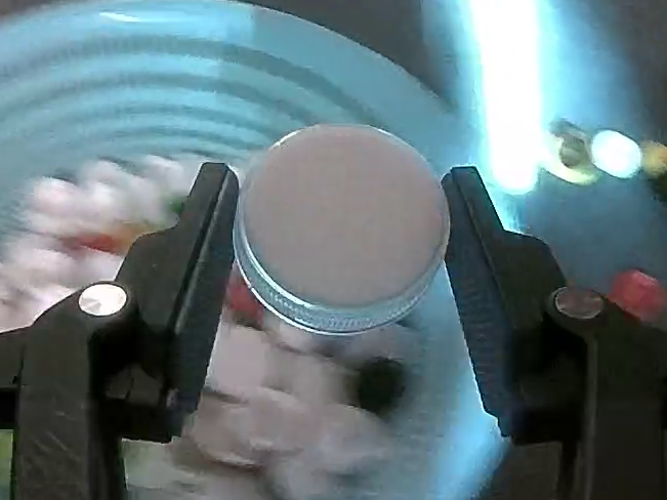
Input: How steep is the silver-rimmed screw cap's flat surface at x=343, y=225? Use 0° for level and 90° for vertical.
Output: 11°
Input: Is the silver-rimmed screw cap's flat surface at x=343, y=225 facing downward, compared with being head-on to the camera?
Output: No
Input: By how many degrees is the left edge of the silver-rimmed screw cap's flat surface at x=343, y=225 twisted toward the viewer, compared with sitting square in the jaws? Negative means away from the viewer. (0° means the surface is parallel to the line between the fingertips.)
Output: -2
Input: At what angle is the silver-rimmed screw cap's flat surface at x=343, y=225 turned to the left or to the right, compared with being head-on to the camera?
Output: Left by 1°
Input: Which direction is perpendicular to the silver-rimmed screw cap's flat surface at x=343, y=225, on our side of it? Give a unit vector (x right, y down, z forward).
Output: (-0.03, -0.32, -0.95)
